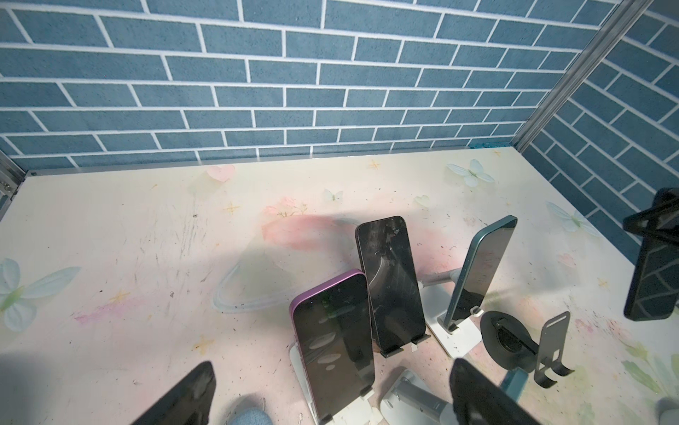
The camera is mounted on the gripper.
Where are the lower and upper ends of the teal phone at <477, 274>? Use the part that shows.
<450, 332> and <504, 213>

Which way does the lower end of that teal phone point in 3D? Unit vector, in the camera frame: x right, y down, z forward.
x=-0.08, y=0.89, z=0.45

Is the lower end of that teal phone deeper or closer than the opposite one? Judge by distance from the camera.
Deeper

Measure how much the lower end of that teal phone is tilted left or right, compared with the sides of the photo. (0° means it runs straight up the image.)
Left by 24°

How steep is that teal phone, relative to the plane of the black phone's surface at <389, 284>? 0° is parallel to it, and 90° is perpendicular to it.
33°

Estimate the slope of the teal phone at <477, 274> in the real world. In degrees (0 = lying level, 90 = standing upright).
67°

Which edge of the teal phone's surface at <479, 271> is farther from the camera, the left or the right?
Right

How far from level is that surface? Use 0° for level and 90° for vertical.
68°

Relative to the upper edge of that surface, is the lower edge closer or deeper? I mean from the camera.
Deeper

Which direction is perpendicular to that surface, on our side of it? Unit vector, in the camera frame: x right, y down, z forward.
x=0.46, y=0.43, z=-0.78

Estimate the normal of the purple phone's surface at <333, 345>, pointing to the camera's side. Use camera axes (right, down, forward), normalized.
x=0.51, y=0.26, z=-0.82

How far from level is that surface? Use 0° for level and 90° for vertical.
59°

